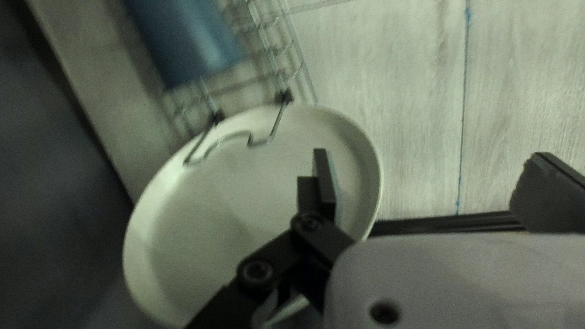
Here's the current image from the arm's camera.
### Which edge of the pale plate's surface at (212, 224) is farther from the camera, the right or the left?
Left

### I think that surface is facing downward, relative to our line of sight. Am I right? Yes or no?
No

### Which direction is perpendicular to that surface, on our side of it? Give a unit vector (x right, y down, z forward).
[-0.24, -0.67, -0.70]

